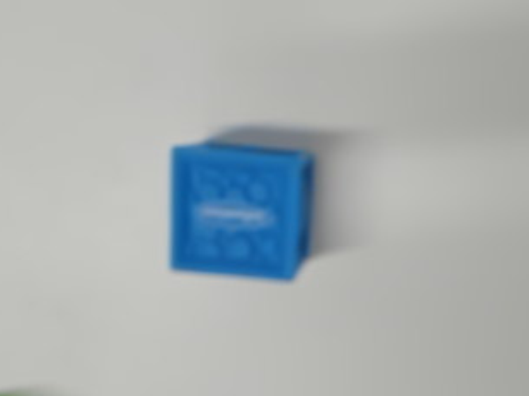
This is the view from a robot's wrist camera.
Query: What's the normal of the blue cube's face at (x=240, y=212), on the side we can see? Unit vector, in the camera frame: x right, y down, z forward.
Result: x=-0.17, y=0.09, z=-0.98
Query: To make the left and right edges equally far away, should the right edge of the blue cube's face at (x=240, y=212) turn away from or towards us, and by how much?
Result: turn it away from us by 11°
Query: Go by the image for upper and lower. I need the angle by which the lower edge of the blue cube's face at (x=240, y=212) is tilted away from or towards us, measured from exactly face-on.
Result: away by 6°
